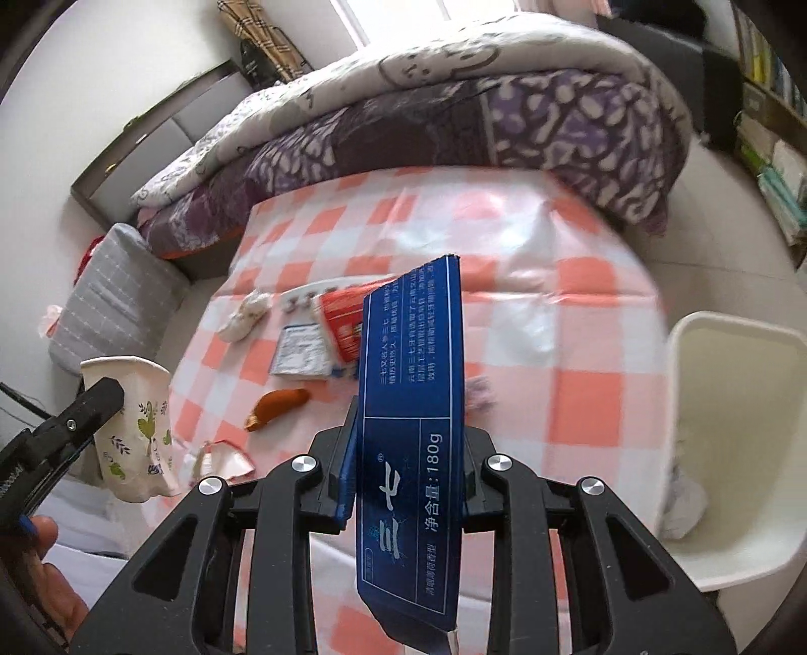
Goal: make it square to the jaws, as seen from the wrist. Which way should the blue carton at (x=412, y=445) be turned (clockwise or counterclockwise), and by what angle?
turn it counterclockwise by 2°
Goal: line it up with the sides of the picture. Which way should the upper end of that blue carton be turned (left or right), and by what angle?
turn it left by 2°
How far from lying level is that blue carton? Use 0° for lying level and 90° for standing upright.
21°
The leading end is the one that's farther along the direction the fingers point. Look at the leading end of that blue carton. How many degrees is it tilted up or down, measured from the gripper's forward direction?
up by 67°
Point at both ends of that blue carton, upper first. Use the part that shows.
(x=419, y=254) and (x=402, y=631)
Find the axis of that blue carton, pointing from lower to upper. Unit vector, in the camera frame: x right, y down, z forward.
[0.04, -0.99, 0.14]
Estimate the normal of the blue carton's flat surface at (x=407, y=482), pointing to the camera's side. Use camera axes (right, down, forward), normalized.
[-0.57, -0.15, -0.81]
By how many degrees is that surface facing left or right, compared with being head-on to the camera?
left by 35°
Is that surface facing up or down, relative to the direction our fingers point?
up
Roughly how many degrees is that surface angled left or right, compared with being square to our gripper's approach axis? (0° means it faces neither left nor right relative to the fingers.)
left by 37°
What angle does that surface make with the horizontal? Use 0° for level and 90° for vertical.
22°
